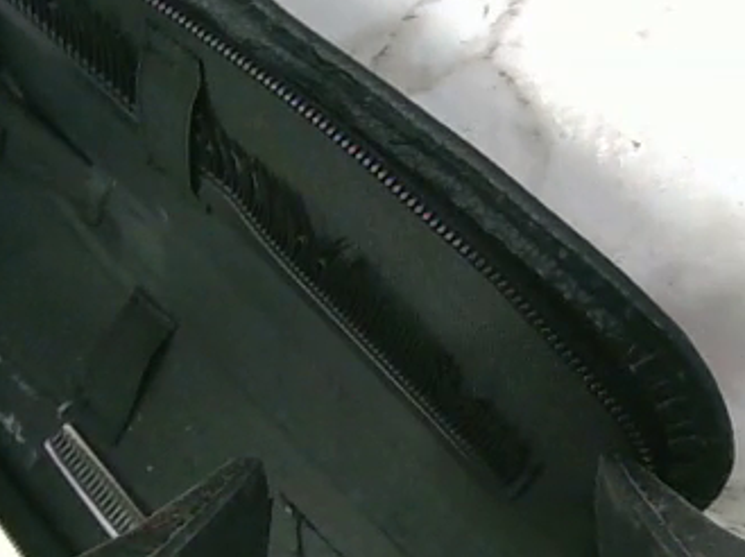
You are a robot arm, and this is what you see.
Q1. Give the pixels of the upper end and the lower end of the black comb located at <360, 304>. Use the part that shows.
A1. <181, 114> and <529, 482>

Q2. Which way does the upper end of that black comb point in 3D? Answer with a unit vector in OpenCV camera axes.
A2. (-0.68, -0.72, 0.15)

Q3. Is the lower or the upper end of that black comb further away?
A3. the upper end

